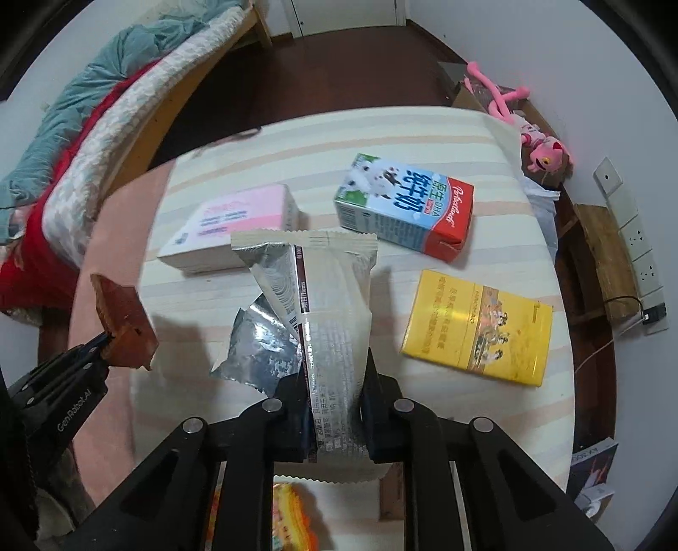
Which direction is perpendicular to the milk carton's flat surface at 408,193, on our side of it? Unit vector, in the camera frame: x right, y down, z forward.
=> x=-0.14, y=-0.33, z=-0.93
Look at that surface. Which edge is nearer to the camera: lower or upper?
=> The lower edge.
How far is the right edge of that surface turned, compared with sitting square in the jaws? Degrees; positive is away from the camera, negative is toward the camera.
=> -9
